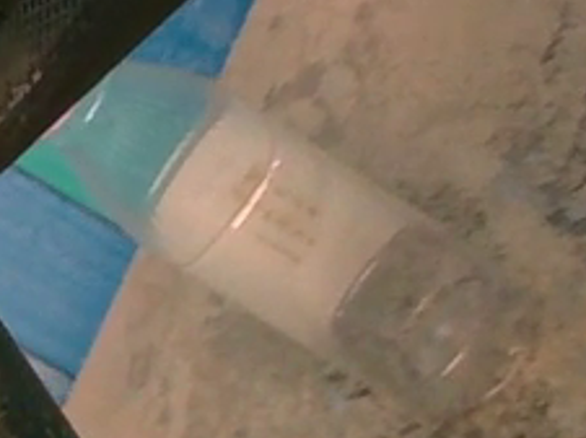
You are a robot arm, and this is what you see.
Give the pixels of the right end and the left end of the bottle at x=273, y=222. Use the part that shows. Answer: x=504, y=378 and x=79, y=91
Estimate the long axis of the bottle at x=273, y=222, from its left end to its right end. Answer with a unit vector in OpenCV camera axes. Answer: [0.70, 0.49, 0.51]
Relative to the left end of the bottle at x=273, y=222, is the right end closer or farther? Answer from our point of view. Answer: Farther
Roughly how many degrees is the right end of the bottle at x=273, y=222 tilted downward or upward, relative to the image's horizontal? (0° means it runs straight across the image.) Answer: Downward by 34 degrees
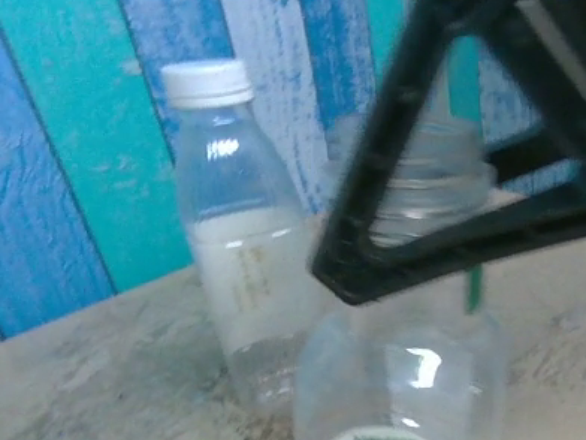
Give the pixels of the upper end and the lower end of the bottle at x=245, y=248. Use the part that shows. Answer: x=210, y=59 and x=278, y=415
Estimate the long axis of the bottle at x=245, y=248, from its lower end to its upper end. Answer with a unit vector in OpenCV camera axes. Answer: [-0.11, -0.95, -0.29]
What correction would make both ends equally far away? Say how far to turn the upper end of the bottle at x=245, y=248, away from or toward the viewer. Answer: Turn it away from the viewer by 20 degrees
